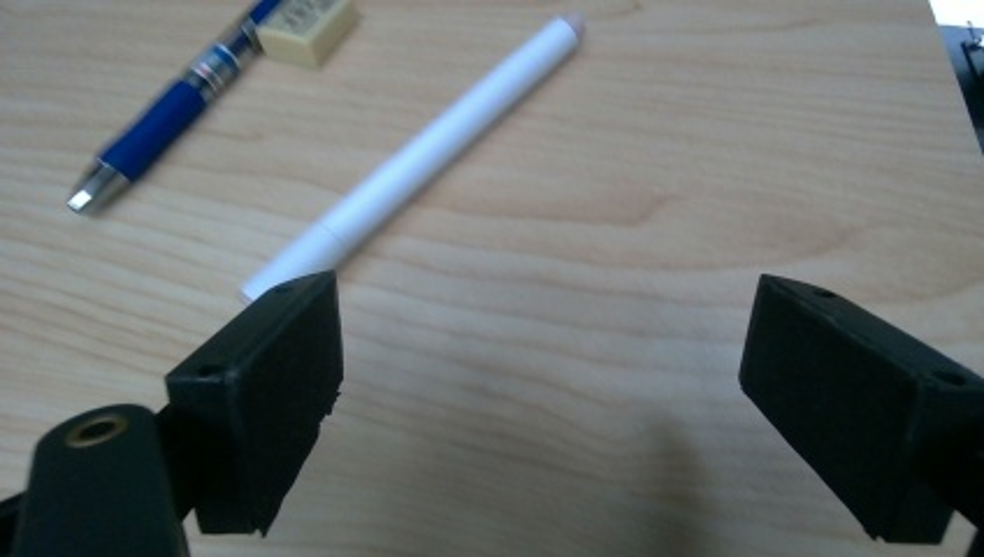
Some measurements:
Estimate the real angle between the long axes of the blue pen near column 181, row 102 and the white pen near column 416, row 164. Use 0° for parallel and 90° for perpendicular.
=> 17 deg
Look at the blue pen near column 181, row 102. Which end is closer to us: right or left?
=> left
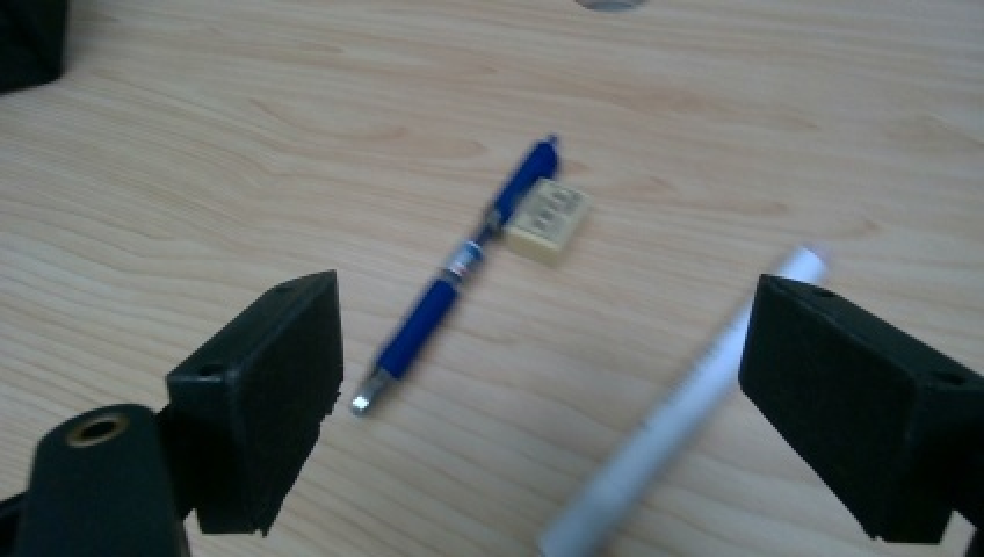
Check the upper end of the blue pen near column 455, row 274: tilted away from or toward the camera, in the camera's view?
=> away
